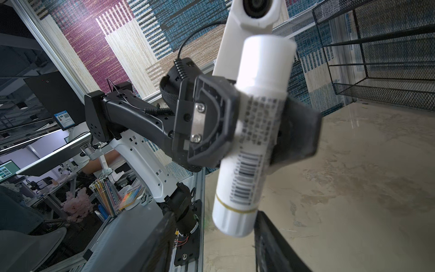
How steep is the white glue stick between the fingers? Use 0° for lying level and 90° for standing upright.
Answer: 53 deg
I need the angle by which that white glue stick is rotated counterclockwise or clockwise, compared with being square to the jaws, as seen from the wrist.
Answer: 11 deg clockwise
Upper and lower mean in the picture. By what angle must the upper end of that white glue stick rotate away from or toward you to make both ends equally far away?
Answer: turn it 16 deg away from me
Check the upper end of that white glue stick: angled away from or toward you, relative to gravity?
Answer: away from me
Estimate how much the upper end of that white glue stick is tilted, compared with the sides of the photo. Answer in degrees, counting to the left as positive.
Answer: -13
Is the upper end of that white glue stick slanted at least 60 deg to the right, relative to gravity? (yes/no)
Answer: no
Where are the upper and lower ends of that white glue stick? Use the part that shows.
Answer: (x=275, y=35) and (x=229, y=235)
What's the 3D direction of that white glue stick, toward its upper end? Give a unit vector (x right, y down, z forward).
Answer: x=0.18, y=-0.95, z=-0.23
